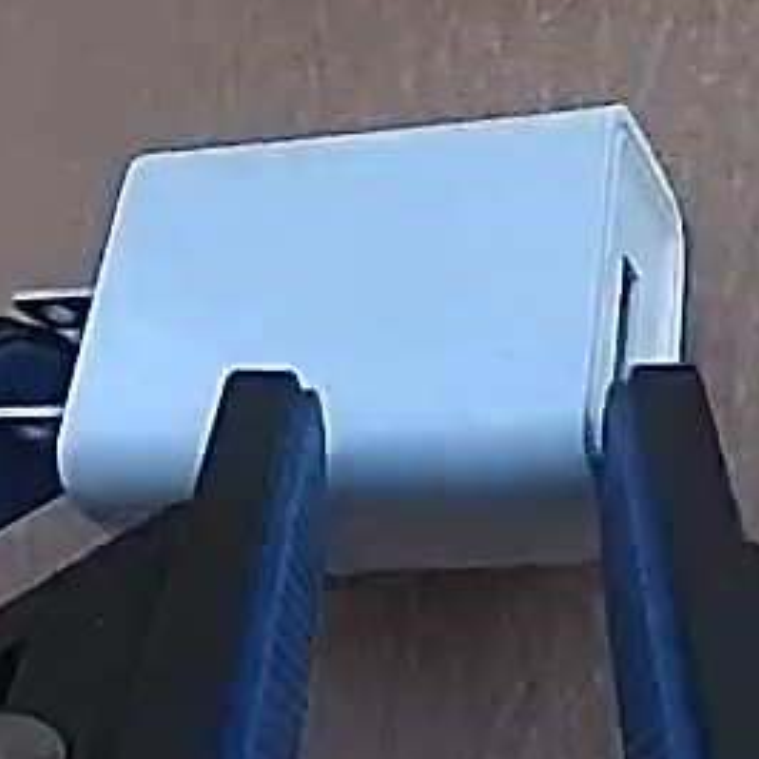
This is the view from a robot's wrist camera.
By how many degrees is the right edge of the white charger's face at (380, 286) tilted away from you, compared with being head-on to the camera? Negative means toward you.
-26
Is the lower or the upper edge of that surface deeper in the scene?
Upper.
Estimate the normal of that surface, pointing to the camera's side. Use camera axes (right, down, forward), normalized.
[-0.40, -0.40, -0.83]
